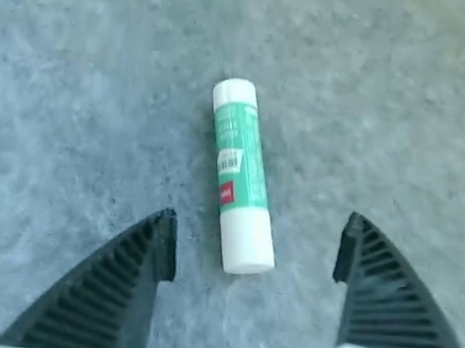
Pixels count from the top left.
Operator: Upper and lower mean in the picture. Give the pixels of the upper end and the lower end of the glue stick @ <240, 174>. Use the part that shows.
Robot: <233, 78> and <248, 273>
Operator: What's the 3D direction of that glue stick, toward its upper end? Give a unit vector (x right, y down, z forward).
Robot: (-0.06, -0.91, 0.40)
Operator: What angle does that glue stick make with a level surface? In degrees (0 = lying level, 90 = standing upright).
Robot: 1 deg.
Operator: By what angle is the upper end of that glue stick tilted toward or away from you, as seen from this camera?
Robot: Away from me by 25 deg.
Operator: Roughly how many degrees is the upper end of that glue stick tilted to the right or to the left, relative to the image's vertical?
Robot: To the left by 4 deg.
